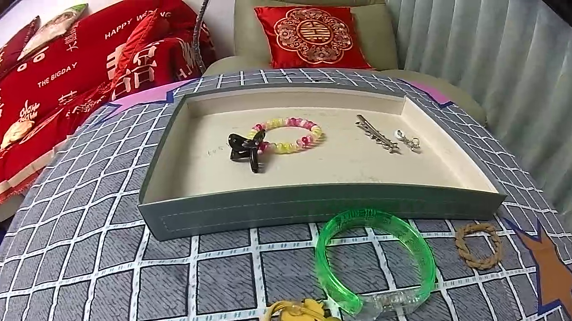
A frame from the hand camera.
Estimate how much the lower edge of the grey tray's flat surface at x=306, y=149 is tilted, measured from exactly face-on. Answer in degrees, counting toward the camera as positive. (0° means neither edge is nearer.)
59
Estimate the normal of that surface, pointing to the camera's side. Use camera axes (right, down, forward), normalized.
x=0.02, y=-0.83, z=-0.55
